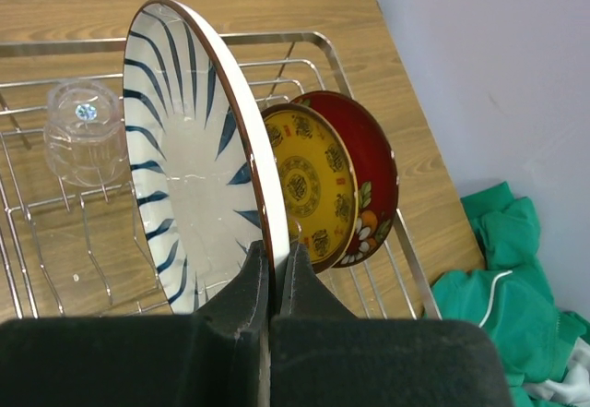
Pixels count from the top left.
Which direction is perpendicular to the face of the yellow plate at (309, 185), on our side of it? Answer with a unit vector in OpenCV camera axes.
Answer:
(-0.68, 0.18, -0.71)
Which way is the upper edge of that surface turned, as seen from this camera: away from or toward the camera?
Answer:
toward the camera
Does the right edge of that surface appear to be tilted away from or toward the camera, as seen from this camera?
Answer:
toward the camera
